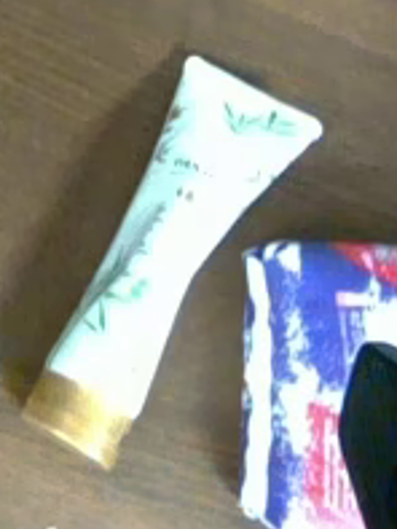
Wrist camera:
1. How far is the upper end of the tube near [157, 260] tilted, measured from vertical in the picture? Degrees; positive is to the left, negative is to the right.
-28
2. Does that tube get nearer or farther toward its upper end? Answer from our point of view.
Farther
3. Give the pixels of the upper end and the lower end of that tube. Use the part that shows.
[252, 82] and [60, 440]
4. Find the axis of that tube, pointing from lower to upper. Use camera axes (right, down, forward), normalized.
x=0.45, y=-0.86, z=0.26
